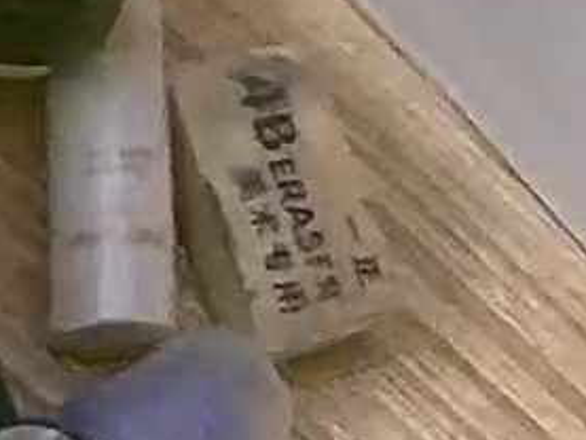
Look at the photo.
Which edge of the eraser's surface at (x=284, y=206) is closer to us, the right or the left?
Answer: Left.
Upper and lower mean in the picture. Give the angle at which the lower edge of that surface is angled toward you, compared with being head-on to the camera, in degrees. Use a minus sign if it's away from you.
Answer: 24
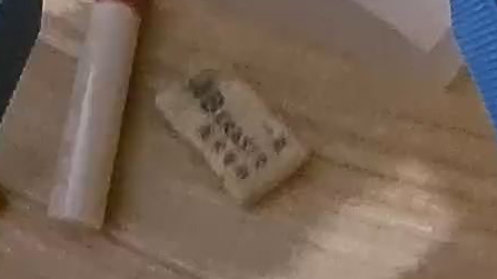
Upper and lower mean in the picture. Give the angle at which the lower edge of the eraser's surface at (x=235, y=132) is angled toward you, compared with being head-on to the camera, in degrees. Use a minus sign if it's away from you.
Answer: 21
